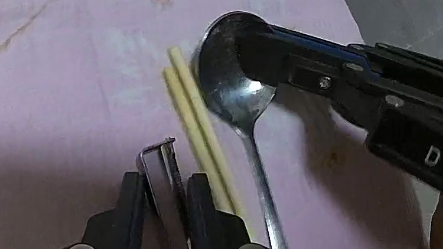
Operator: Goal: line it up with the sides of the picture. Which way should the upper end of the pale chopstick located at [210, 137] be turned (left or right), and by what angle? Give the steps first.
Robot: Ends: upper [174, 47]; lower [245, 227]
Result: turn it 21° right
